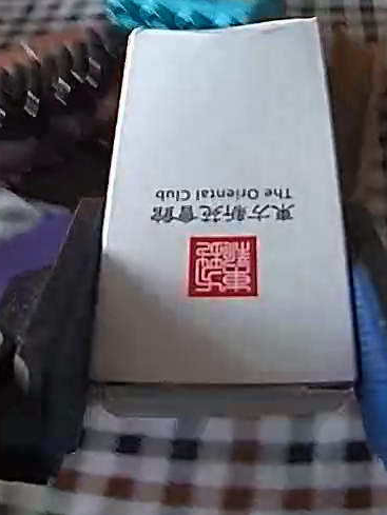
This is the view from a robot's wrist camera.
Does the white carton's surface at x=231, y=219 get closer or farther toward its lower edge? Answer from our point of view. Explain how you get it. Normal (right, down, forward): [-0.09, -0.39, -0.92]
Result: closer
